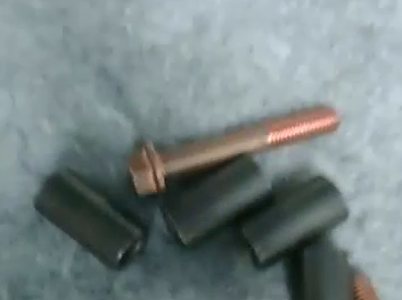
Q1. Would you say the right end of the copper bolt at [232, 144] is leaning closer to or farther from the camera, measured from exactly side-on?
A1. farther from the camera

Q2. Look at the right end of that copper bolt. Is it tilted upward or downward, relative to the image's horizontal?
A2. upward

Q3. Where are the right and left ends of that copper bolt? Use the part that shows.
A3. [338, 115] and [130, 172]

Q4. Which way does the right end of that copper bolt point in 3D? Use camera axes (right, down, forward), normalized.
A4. x=0.94, y=-0.25, z=0.23

